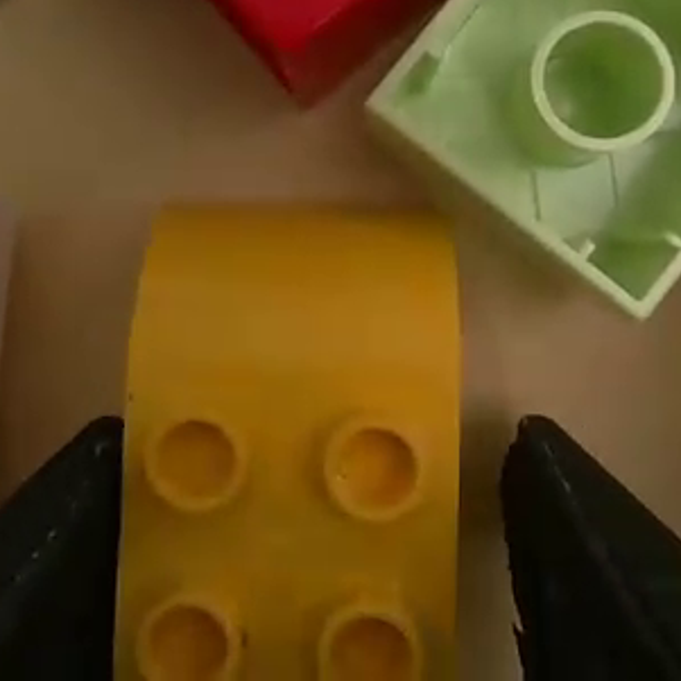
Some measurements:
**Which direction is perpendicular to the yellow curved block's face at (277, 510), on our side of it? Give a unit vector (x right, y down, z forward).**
x=0.04, y=0.06, z=-1.00

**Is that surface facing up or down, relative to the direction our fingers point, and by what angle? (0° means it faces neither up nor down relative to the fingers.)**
35 degrees up.

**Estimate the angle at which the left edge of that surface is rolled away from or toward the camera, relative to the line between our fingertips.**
1 degree toward the camera.

